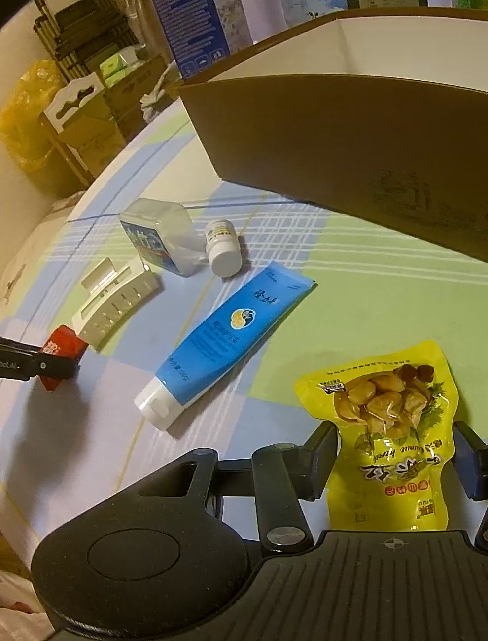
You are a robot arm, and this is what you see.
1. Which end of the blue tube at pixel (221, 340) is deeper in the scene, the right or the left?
right
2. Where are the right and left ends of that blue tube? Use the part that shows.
(302, 266) and (145, 420)
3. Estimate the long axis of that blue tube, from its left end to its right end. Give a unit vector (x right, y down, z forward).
x=0.69, y=-0.63, z=0.35
